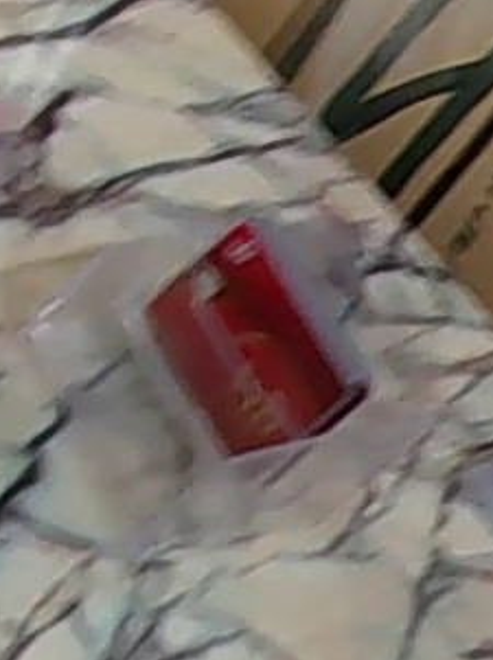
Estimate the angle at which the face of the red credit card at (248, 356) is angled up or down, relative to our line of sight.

17° up

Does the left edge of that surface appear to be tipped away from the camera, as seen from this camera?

Yes

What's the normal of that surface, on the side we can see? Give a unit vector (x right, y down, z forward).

[-0.44, -0.28, -0.85]

